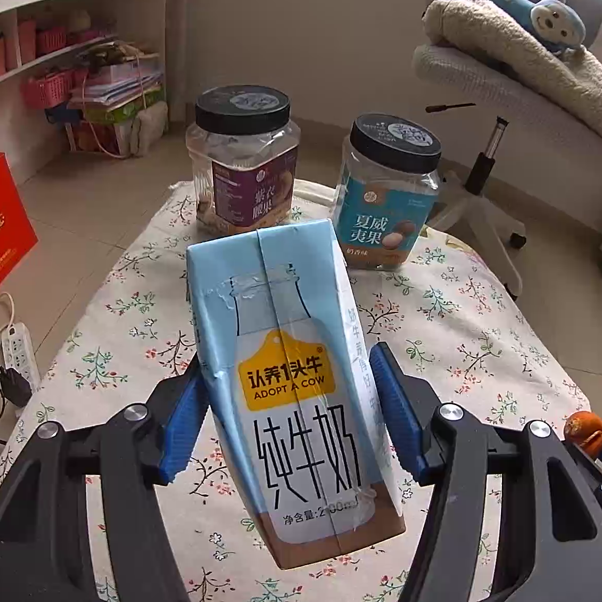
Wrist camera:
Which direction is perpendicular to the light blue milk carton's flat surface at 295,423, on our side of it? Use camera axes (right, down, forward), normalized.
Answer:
[0.06, -0.21, -0.98]
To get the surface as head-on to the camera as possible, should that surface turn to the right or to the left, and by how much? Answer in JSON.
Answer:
{"turn": "left", "degrees": 2}
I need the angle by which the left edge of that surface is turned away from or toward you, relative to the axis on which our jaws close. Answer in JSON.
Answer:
{"direction": "toward", "degrees": 1}
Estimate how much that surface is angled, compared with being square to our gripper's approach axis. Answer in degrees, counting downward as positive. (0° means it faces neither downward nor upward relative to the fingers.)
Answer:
-33
